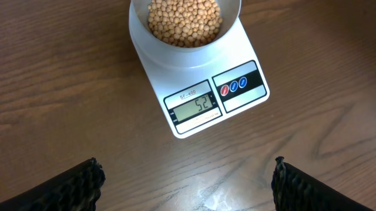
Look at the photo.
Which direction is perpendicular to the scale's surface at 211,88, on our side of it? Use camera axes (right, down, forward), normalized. x=0.12, y=0.03, z=-0.99
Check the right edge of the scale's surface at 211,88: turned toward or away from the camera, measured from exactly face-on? Away from the camera
